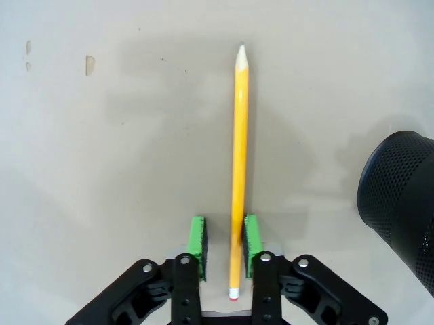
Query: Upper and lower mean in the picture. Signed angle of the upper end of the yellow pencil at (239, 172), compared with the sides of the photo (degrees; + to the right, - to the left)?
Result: 2
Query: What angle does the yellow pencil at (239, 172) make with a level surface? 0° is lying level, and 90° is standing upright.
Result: 0°
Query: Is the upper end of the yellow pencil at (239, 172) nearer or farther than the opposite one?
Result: Nearer
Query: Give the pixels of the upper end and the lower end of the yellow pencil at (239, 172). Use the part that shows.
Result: (241, 44) and (233, 300)
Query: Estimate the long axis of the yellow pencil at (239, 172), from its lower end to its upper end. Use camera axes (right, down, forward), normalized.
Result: (0.00, -0.96, -0.29)
